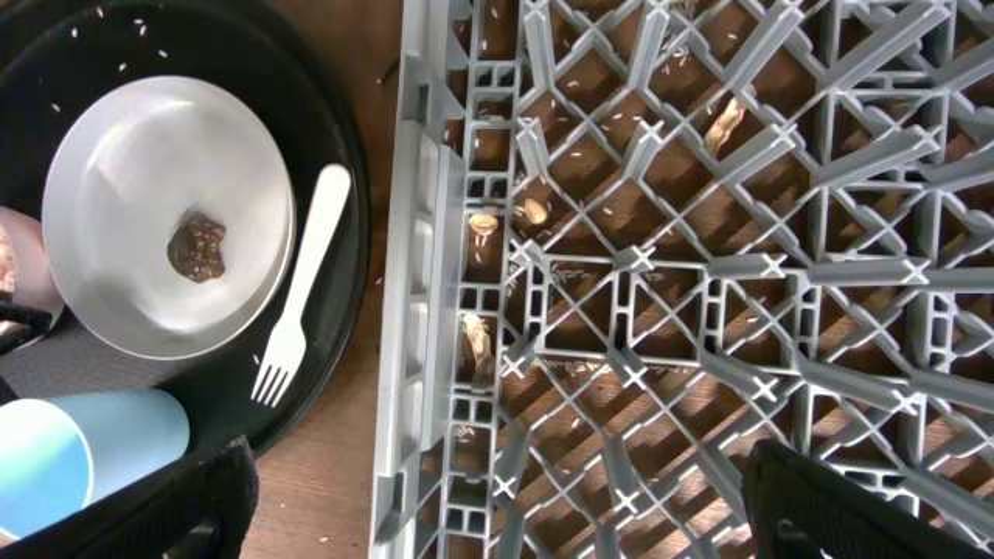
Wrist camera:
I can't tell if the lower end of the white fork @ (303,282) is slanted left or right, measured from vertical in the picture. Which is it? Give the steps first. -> Ends: lower (267,404); upper (338,165)
Result: Left.
